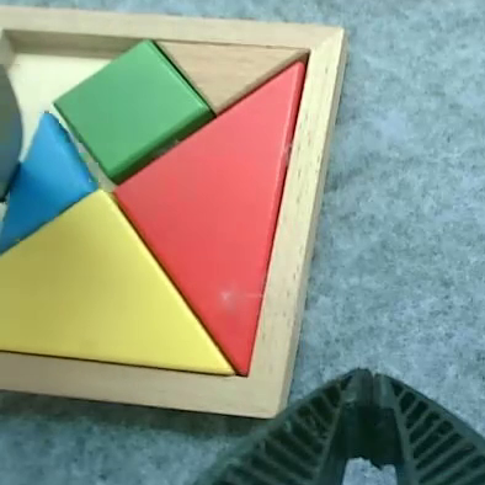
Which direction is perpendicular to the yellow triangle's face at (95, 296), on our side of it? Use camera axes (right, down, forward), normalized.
(-0.30, -0.33, -0.89)
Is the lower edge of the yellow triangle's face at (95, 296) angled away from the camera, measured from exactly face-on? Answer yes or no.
No.
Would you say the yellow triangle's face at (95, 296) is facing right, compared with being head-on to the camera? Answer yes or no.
No.
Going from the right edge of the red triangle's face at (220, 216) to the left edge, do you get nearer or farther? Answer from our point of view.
Farther.
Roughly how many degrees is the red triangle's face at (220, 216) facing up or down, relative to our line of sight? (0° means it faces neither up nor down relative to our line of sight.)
24 degrees up.
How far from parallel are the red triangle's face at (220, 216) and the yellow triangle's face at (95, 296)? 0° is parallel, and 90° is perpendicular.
1 degree.
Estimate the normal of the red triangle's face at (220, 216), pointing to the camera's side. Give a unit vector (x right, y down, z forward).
(-0.28, -0.35, -0.89)
